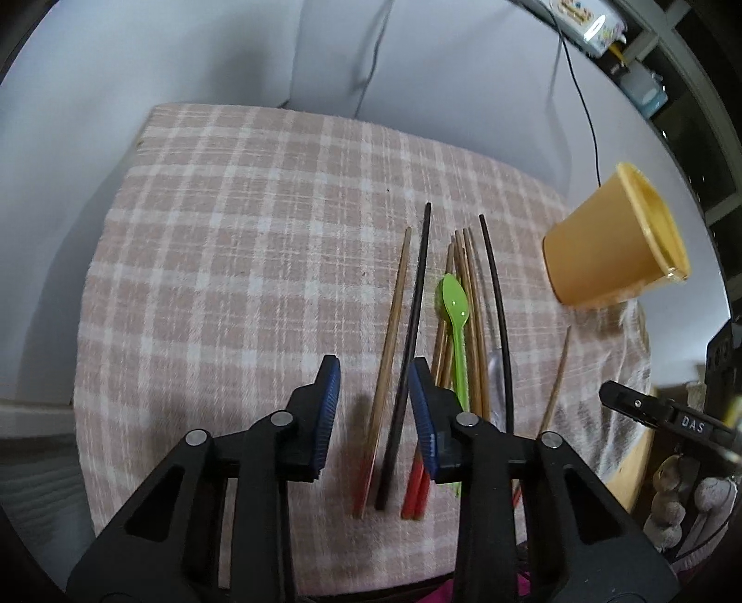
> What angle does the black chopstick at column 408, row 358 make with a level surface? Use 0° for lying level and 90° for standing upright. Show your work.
Ends: lower column 378, row 510; upper column 428, row 202
Axis, upper to lower (right, down, forward): [-0.18, 0.92, -0.33]
Up: [0.28, -0.29, -0.92]
Result: 1 deg
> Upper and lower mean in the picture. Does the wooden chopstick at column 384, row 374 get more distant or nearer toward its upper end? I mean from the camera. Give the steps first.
Ends: upper column 408, row 226; lower column 355, row 518
Axis, lower to upper (right, down, forward): [0.18, -0.91, 0.37]
Result: more distant
